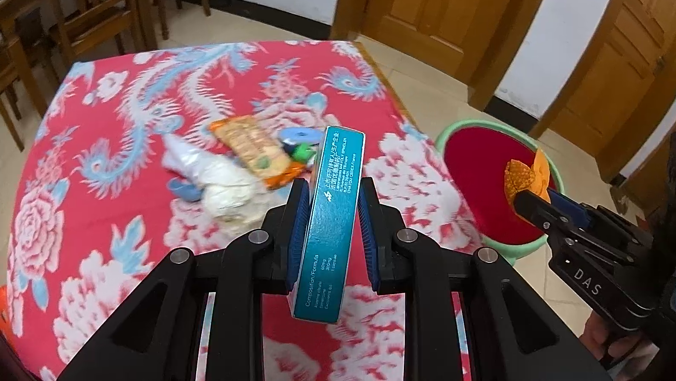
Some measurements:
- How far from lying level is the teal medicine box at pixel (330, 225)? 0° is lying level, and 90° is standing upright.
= 11°
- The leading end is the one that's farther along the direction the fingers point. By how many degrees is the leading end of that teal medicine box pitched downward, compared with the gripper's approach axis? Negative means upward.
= -40
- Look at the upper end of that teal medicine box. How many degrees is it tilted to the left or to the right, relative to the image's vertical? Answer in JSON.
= {"direction": "right", "degrees": 8}
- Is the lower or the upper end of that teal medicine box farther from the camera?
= Upper
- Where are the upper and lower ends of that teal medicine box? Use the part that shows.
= (343, 127) and (315, 321)
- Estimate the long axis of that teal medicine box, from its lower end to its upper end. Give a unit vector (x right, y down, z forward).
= (0.12, -0.94, 0.32)
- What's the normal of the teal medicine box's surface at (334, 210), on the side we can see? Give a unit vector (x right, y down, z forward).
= (0.19, -0.30, -0.93)
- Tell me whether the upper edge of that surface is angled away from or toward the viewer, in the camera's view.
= Away
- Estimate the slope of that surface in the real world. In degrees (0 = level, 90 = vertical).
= 11°
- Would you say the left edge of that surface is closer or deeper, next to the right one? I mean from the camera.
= Closer
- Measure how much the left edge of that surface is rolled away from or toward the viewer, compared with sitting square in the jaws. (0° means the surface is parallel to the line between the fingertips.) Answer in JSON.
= {"direction": "toward", "degrees": 10}
